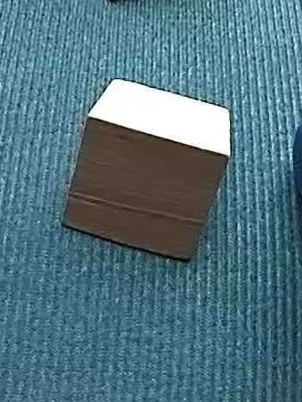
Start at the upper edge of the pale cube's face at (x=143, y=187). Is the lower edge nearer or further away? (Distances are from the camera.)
Further away.
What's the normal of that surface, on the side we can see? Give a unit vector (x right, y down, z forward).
x=-0.13, y=0.51, z=-0.85
